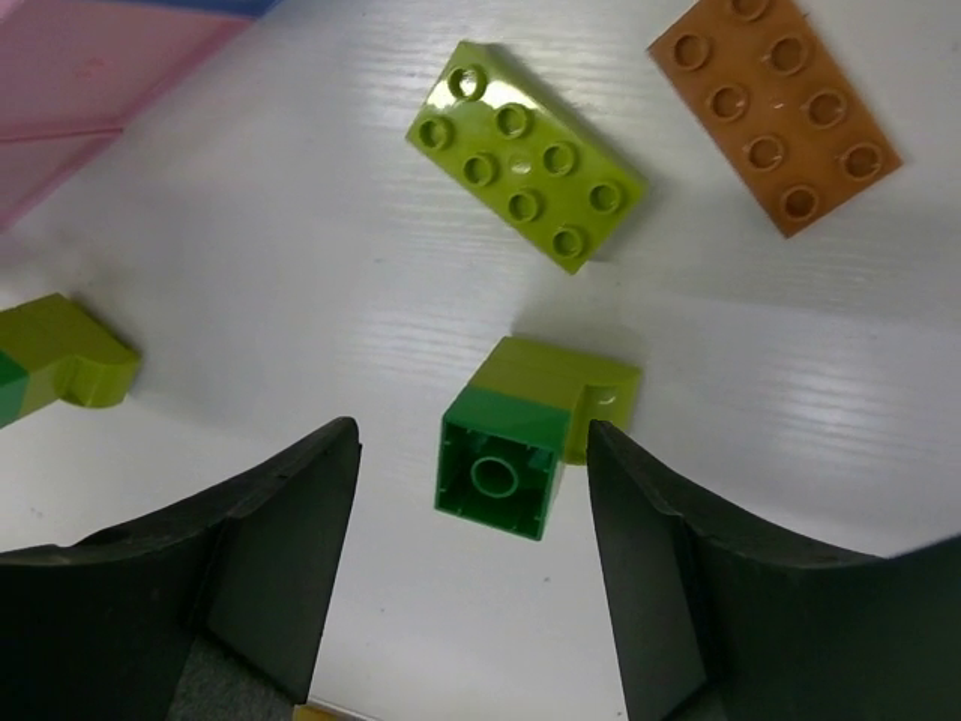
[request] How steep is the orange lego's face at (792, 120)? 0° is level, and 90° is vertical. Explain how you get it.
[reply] Normal (right, down, forward): (-0.31, 0.41, -0.86)
Up: (-0.32, 0.41, -0.86)
Result: 1 degree.
